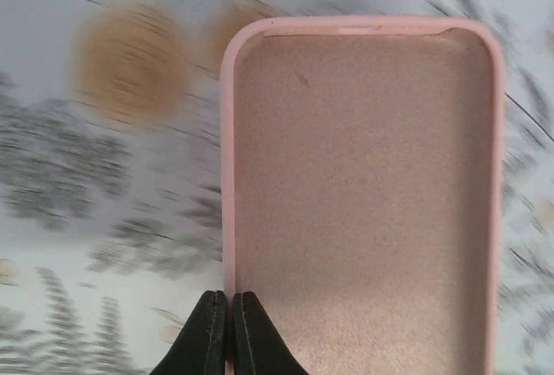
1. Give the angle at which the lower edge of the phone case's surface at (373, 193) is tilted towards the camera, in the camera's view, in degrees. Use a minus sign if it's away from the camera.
-7
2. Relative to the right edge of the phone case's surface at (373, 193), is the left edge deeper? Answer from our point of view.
No.
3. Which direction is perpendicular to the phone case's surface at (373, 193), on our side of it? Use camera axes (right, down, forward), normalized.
x=0.19, y=0.10, z=-0.98
